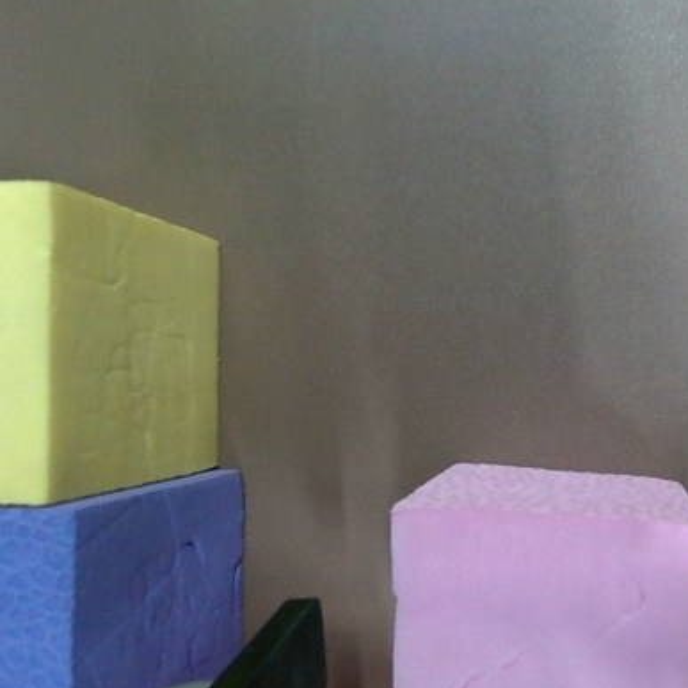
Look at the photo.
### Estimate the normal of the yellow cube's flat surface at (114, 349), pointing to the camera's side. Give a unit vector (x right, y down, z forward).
(0.94, -0.03, -0.33)

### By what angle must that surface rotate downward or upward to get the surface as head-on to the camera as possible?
turn it downward by 3 degrees

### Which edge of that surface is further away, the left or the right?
the right edge

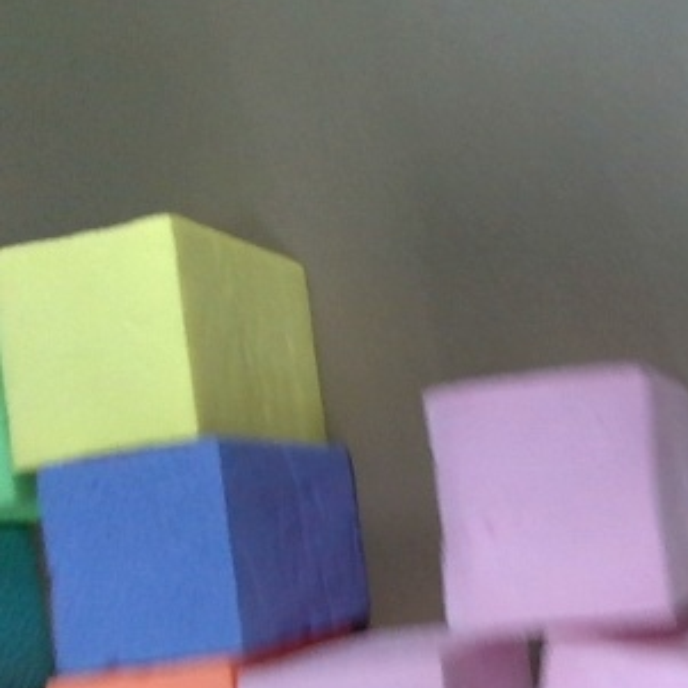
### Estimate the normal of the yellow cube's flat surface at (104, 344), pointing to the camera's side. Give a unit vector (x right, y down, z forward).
(-0.49, -0.14, -0.86)

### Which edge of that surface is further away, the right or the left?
the left edge

